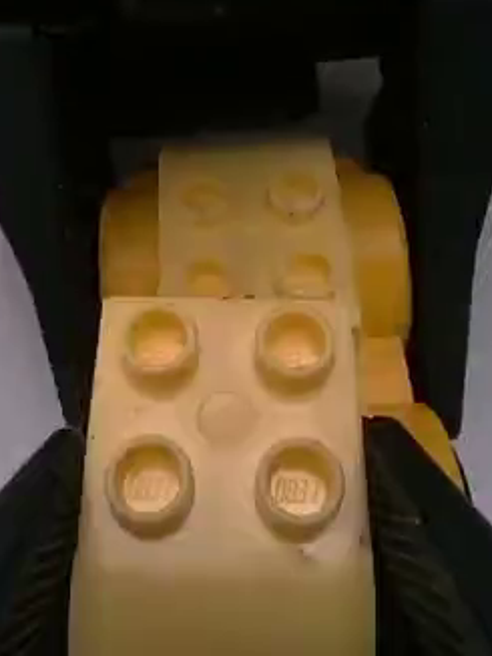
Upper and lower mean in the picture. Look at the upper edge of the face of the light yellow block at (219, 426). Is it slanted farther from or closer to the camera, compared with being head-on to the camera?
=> Farther.
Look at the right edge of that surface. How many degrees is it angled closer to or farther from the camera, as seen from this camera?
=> 3° closer.
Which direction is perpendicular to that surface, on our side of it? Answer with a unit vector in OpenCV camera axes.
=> (-0.02, -0.45, -0.89)
